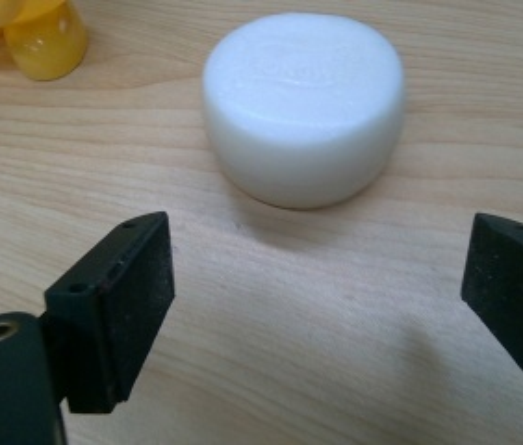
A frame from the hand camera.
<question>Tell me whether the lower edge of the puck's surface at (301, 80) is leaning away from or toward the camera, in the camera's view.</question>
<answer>toward the camera</answer>
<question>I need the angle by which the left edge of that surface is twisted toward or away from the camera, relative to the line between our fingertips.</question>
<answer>away from the camera by 3°</answer>
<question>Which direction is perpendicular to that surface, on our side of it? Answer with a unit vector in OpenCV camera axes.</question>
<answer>x=-0.09, y=-0.48, z=-0.87</answer>
